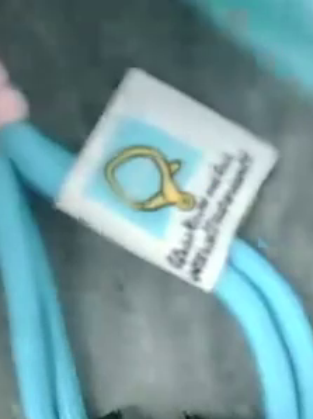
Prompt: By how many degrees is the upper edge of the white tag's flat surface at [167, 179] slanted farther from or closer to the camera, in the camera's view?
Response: Farther from the camera by 9 degrees.

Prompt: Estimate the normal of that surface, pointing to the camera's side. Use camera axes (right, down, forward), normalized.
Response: [0.06, -0.12, -0.99]

